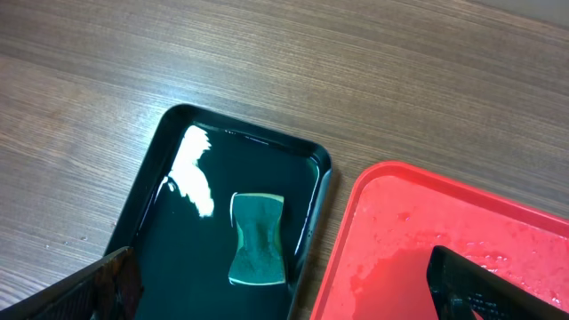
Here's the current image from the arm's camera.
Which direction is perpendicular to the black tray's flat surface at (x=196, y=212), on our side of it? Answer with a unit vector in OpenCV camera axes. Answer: (0.00, -0.20, -0.98)
